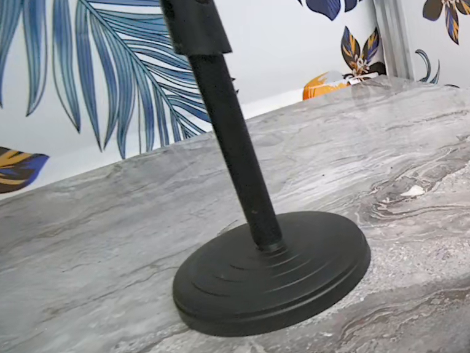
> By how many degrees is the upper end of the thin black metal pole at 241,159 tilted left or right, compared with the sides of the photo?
Left by 19°
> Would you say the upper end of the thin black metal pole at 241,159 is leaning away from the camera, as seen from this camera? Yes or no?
No
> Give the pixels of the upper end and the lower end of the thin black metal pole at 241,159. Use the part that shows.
206,55 and 272,250
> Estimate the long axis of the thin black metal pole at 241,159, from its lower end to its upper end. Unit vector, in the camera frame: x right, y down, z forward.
(-0.24, -0.93, -0.27)
